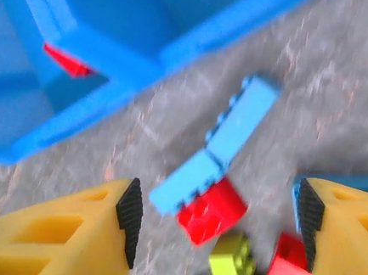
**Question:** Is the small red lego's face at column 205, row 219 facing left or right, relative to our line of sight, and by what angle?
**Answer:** 19 deg left.

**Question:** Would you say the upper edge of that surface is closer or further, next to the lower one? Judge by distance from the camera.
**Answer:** Closer.

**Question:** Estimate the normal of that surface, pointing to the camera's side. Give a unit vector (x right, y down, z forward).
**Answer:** [-0.35, 0.25, -0.90]

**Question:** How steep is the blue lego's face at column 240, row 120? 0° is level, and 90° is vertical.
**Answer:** 2 deg.

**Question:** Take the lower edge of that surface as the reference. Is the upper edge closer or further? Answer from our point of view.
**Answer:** Closer.

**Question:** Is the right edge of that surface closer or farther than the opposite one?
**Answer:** Closer.

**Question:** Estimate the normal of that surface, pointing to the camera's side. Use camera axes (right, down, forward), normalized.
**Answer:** [-0.43, 0.26, -0.86]

